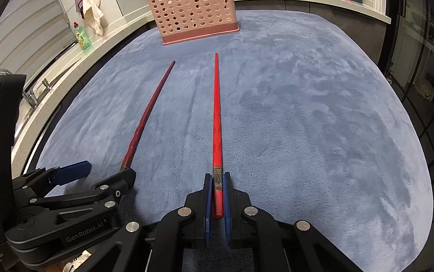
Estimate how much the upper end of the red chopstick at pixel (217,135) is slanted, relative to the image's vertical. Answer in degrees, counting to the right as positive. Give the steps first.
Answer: Ends: upper (216,53); lower (218,218)
Result: -1
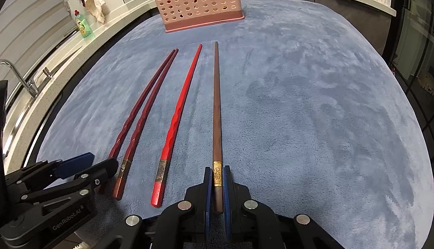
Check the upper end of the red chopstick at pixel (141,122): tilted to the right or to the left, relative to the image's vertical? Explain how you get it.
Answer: Ends: upper (177,49); lower (116,199)
Result: Right.
